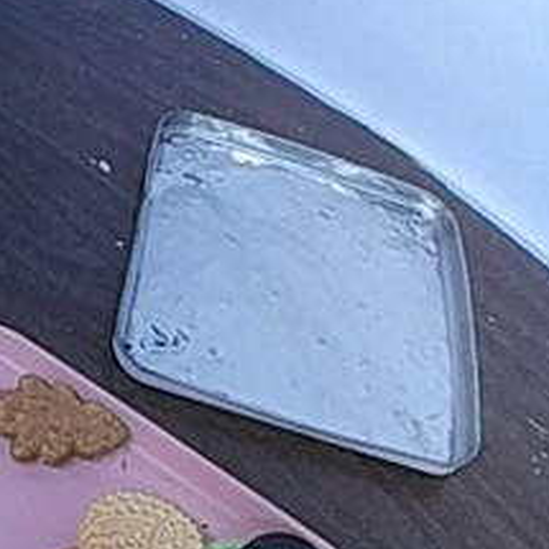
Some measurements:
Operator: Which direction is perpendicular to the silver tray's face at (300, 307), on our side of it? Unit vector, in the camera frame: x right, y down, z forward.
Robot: x=0.37, y=-0.64, z=-0.67
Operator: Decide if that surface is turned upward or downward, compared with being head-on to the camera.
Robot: upward
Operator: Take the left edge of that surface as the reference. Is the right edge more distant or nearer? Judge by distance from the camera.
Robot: more distant
